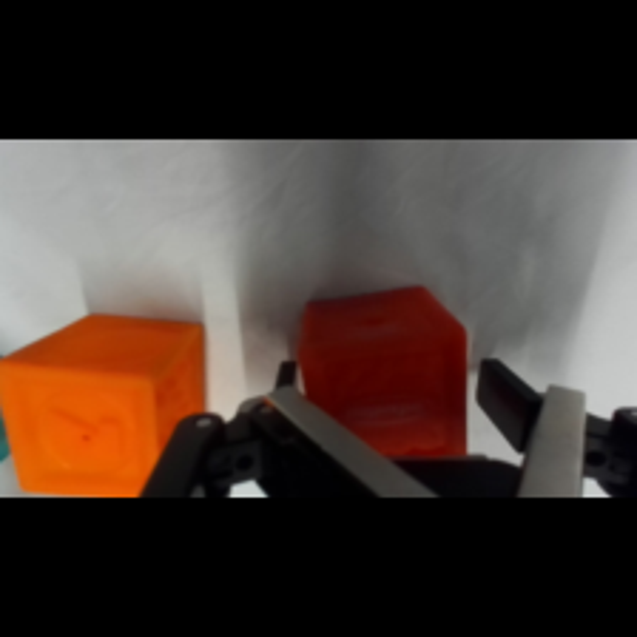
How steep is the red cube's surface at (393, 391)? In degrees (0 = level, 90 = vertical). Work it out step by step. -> Normal (right, down, forward): x=0.00, y=0.27, z=-0.96
Up: x=-0.03, y=0.30, z=-0.95
Result: 2°
